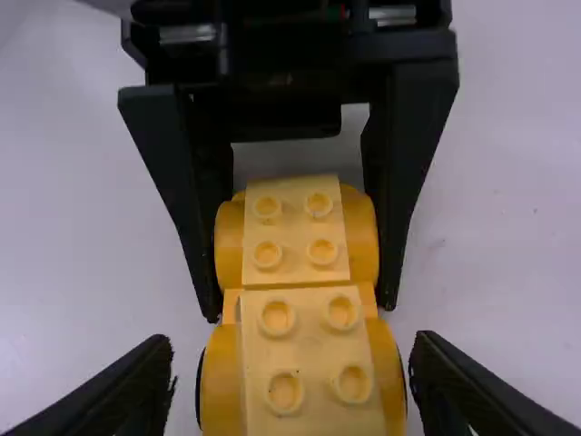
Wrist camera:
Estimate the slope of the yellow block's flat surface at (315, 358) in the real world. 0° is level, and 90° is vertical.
4 deg
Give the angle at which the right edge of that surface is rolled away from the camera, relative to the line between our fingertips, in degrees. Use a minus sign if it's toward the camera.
-1
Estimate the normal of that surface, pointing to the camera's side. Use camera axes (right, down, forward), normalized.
(-0.03, -0.47, -0.88)
